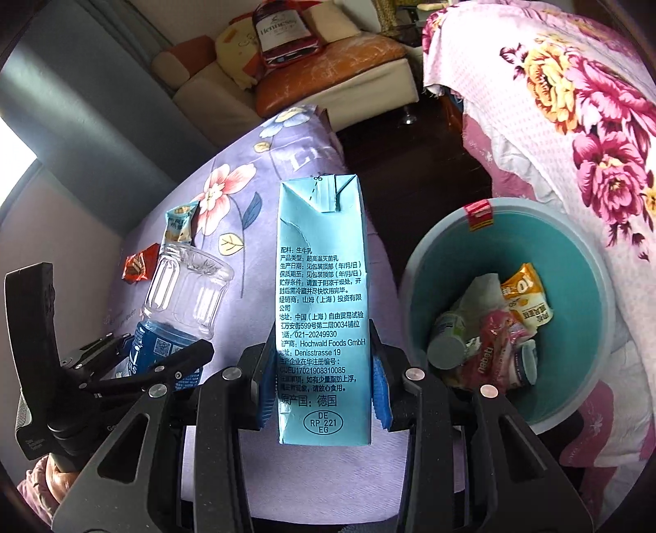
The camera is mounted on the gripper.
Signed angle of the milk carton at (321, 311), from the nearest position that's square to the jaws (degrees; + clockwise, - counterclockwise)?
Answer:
-1
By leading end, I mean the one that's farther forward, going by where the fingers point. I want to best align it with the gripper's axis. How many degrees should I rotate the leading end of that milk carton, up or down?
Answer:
Turn it down by 60°.
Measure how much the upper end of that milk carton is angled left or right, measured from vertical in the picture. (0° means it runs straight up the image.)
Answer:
0°.
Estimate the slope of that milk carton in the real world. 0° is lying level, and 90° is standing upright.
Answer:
13°.
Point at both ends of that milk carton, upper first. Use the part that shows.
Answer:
(320, 174) and (322, 447)
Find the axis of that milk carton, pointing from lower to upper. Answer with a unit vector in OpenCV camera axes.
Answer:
x=-0.01, y=-0.97, z=0.25
